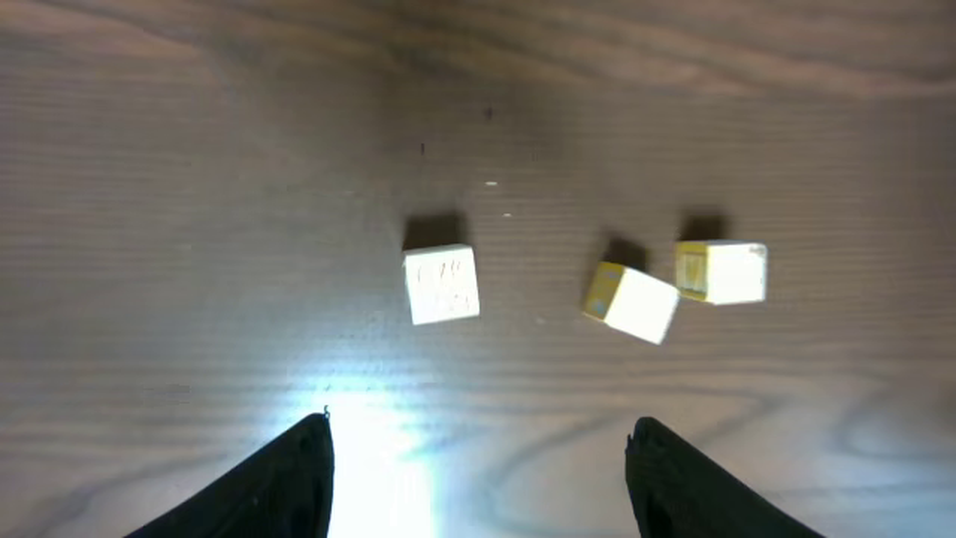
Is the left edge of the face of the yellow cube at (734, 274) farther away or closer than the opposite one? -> closer
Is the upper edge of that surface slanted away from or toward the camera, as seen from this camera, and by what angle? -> 8 deg toward the camera
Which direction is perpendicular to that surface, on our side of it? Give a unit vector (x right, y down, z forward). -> x=0.20, y=0.10, z=-0.97
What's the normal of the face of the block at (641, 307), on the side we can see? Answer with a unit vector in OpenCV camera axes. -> x=0.18, y=0.15, z=-0.97
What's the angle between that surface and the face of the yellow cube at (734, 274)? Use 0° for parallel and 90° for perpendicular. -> 3 deg
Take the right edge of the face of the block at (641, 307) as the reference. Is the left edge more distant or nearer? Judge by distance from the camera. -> nearer
